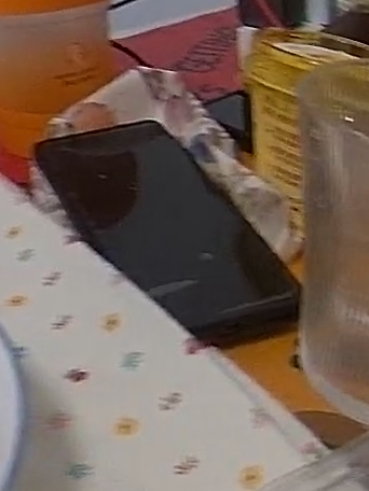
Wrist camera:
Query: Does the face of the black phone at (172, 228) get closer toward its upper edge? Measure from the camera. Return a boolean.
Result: False
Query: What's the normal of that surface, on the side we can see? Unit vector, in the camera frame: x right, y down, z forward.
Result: [0.06, -0.84, -0.53]
